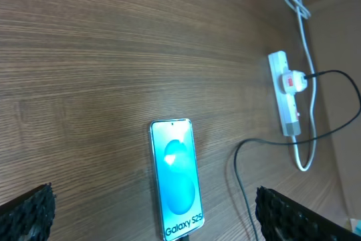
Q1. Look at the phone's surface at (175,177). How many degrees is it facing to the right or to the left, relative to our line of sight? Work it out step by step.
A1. Normal (right, down, forward): x=0.66, y=-0.15, z=-0.73
Result: Right by 40 deg

